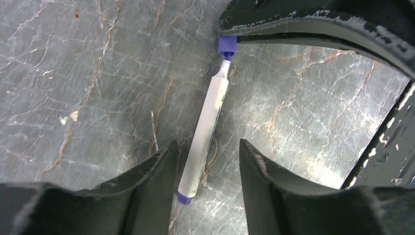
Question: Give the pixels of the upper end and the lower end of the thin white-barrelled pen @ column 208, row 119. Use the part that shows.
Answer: column 234, row 35 and column 183, row 204

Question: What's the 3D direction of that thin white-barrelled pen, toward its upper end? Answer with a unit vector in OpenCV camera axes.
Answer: x=0.29, y=-0.95, z=-0.07

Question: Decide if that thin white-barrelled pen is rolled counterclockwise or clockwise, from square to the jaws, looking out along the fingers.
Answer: Clockwise

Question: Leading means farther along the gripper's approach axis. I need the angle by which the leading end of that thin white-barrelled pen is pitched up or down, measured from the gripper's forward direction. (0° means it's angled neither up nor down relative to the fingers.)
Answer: 44 deg up

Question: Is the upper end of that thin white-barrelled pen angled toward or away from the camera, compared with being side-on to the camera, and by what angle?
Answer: 5 deg toward

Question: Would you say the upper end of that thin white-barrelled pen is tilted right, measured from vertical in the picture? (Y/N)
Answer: Y

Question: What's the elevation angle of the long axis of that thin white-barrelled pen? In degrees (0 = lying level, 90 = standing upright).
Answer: 4 deg

